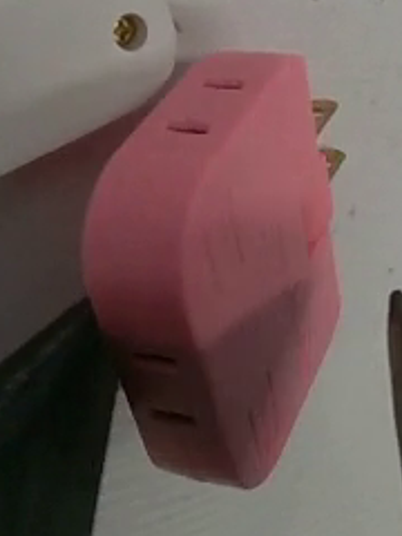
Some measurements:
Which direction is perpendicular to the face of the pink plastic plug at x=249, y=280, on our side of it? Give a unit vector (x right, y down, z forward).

x=0.88, y=0.11, z=-0.46

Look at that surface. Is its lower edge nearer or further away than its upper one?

further away

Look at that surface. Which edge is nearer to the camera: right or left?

left

